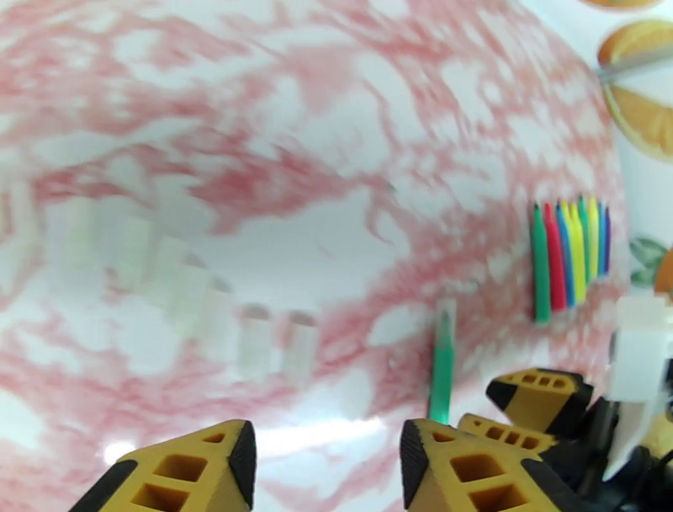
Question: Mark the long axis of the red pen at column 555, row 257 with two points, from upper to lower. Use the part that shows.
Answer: column 549, row 203 and column 559, row 310

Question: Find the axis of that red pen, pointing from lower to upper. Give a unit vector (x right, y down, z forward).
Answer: [-0.16, -0.99, -0.04]

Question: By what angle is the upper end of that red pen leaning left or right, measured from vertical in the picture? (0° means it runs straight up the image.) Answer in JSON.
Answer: {"direction": "left", "degrees": 5}

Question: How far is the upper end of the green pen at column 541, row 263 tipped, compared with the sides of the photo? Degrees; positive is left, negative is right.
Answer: 4

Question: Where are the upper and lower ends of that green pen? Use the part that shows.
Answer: column 534, row 204 and column 542, row 323

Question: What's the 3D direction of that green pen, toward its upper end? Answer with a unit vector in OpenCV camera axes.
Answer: [-0.09, -1.00, 0.02]

